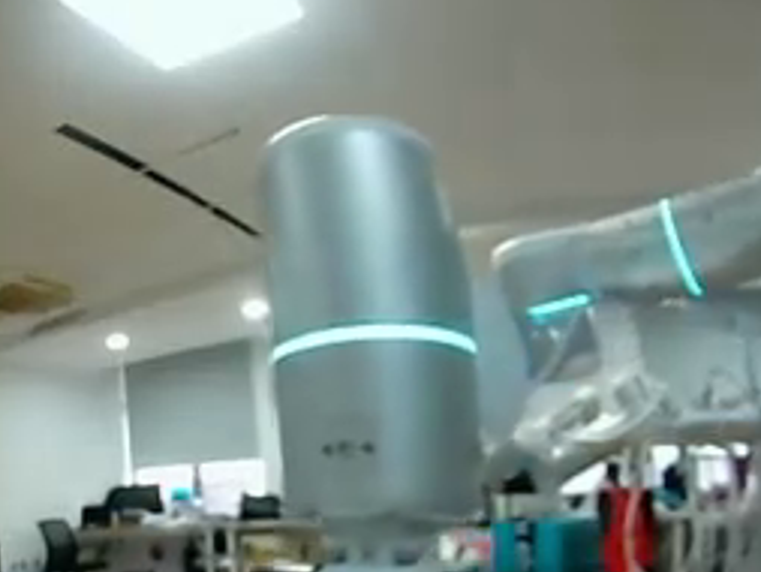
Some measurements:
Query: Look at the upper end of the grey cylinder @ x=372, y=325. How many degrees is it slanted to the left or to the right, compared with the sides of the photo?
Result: 3 degrees left
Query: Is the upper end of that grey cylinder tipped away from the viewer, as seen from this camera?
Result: Yes
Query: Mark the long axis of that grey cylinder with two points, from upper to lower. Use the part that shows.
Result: x=348, y=116 and x=373, y=536
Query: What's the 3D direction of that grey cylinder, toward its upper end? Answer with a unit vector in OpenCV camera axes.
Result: (-0.04, -0.95, 0.30)
